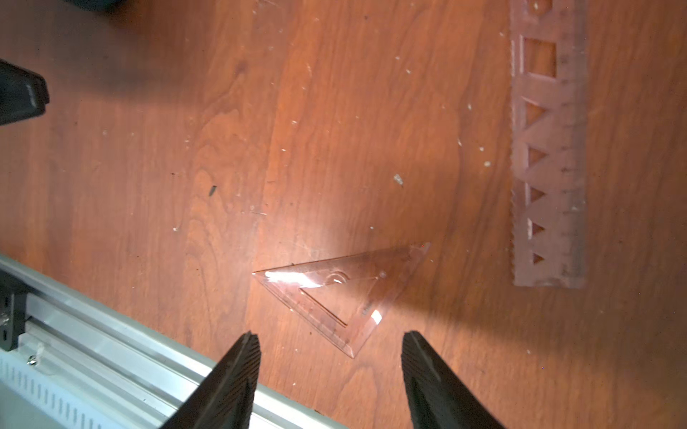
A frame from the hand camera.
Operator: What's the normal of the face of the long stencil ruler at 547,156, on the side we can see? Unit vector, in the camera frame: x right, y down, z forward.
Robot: [-0.21, 0.07, -0.98]
